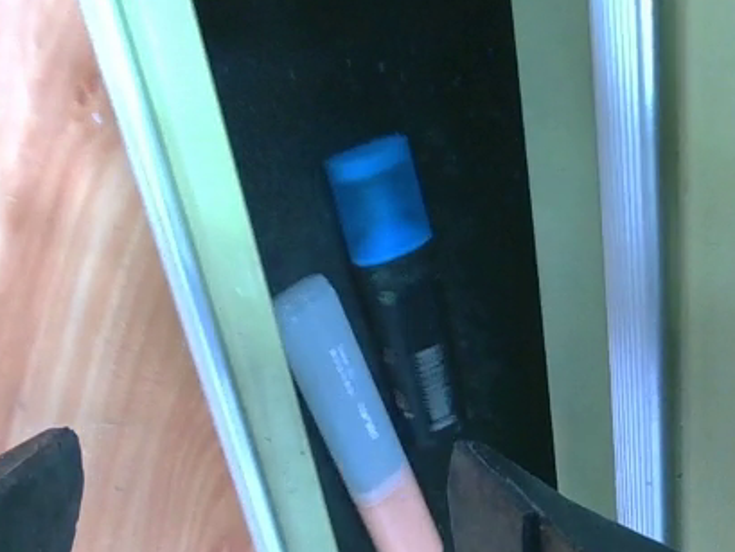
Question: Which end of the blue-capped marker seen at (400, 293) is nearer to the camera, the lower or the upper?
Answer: upper

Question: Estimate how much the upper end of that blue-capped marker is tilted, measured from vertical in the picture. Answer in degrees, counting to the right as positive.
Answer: -14

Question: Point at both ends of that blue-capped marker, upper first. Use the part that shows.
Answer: (363, 142) and (436, 441)

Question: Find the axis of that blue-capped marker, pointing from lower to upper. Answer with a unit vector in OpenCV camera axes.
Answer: (-0.24, -0.88, -0.41)

